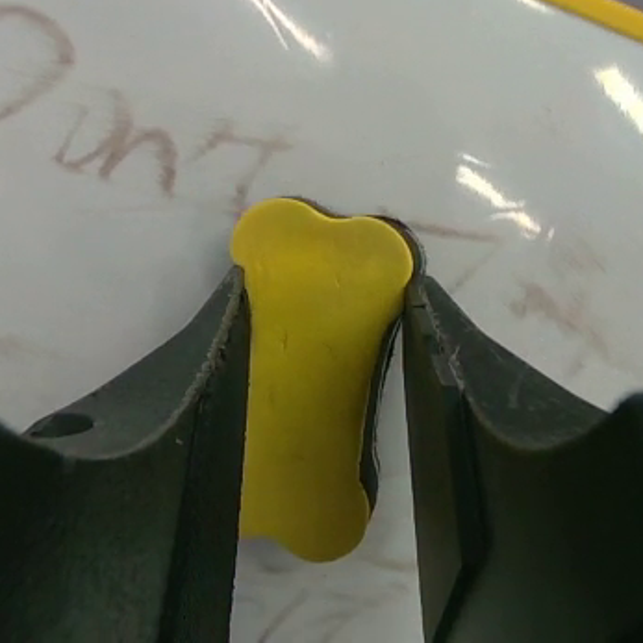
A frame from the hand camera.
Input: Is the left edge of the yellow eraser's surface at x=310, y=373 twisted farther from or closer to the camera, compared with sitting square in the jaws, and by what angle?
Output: 6 deg farther.
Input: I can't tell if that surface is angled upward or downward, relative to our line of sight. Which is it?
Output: Down.
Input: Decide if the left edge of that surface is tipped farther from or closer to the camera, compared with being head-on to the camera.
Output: Farther.
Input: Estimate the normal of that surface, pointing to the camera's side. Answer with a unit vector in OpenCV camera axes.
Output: (-0.13, 0.17, -0.98)
